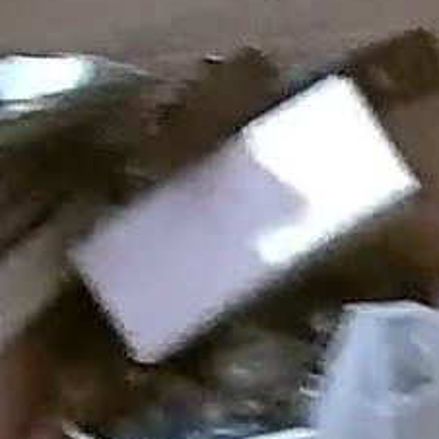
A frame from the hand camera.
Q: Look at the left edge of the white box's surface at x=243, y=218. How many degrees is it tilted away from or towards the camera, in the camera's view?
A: 7° away
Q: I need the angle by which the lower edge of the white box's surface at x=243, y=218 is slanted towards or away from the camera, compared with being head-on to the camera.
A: 3° towards
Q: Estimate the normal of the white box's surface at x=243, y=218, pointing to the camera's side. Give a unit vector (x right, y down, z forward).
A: (-0.14, -0.06, -0.99)
